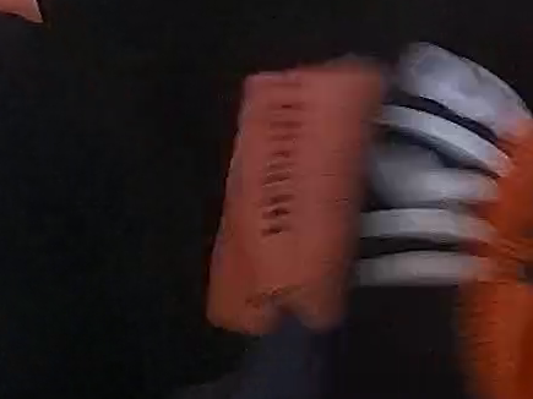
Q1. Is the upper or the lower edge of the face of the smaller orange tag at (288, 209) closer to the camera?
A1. Lower.

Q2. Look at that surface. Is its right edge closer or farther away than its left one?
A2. Farther away.

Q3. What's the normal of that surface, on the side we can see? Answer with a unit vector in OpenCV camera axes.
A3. x=0.16, y=-0.47, z=-0.87

